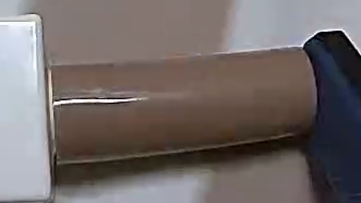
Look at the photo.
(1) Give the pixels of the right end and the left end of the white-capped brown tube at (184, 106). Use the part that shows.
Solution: (315, 87) and (51, 119)
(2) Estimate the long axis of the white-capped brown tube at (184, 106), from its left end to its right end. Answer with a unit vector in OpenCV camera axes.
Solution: x=0.95, y=-0.10, z=0.28
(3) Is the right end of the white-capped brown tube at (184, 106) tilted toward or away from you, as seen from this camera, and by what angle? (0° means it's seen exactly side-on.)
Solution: away from me by 17 degrees
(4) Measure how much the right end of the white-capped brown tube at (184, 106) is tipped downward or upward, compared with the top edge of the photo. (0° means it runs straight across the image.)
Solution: upward by 7 degrees
